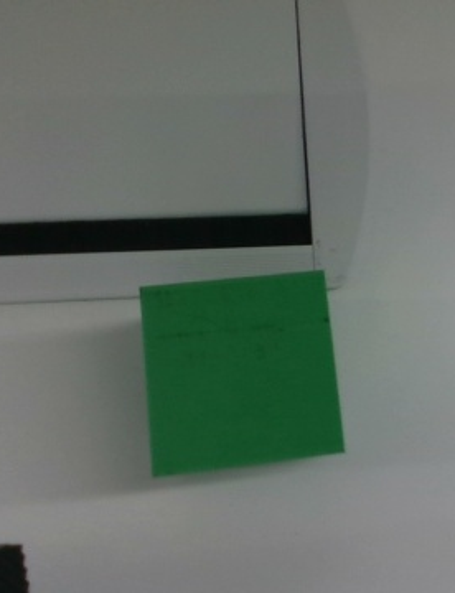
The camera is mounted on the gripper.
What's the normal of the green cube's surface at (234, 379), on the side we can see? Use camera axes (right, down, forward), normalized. [-0.04, -0.27, -0.96]
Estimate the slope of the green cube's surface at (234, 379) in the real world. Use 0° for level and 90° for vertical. 10 degrees
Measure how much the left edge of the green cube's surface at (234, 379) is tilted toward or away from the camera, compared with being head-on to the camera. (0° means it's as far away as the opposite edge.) 2 degrees away from the camera
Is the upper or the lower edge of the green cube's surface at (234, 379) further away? The upper edge
